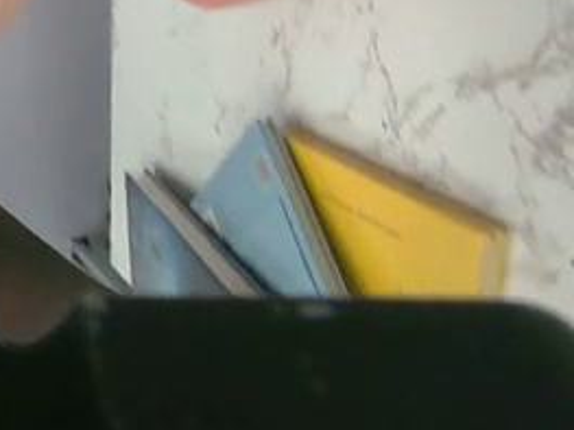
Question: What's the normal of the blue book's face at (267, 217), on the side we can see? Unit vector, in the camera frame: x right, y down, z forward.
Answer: [-0.86, 0.11, -0.49]

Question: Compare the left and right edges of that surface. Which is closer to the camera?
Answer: right

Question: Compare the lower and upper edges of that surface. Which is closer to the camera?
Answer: upper

